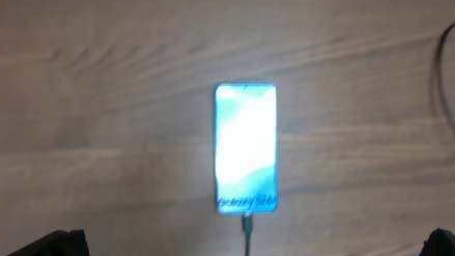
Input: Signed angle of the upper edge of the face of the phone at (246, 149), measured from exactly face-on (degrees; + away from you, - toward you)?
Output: 2
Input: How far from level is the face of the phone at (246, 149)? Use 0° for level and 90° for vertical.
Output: 2 degrees.
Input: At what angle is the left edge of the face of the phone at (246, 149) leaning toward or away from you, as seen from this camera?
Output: 7 degrees toward.
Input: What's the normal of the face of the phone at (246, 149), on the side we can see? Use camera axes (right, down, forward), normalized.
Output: (0.06, -0.09, -0.99)
